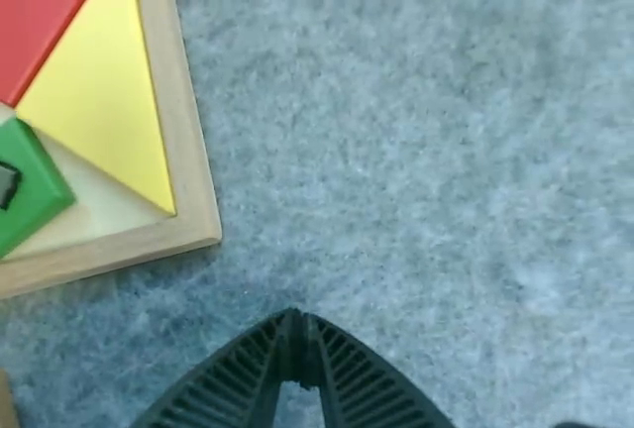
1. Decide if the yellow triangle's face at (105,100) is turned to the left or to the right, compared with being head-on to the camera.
To the left.
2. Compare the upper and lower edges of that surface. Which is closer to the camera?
The lower edge.
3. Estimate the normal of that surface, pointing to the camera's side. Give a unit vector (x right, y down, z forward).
[-0.12, -0.20, -0.97]
